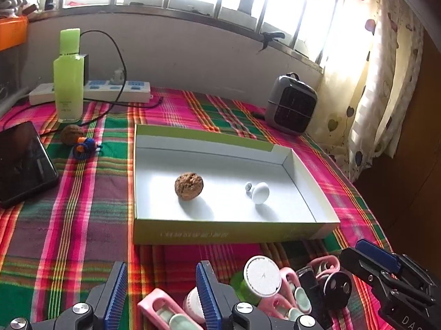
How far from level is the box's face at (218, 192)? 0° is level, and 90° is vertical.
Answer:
1°
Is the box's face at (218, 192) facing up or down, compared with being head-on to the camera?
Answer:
up
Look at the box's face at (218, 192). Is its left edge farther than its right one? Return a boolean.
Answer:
false
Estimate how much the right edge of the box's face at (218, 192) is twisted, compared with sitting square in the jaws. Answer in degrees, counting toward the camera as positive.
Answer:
-8
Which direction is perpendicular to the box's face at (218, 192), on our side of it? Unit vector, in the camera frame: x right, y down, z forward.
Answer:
[0.33, -0.77, -0.55]
